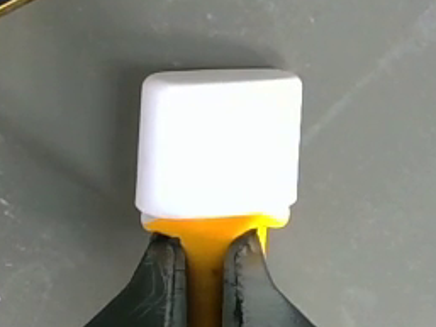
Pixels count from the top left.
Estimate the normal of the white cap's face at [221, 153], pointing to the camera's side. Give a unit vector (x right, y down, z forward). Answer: x=0.19, y=0.06, z=-0.98
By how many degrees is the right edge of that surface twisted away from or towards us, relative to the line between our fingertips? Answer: 11° away
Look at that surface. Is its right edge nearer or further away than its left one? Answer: further away
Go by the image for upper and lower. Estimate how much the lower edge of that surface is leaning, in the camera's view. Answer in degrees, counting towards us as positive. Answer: -2
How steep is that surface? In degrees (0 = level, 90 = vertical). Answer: 23°
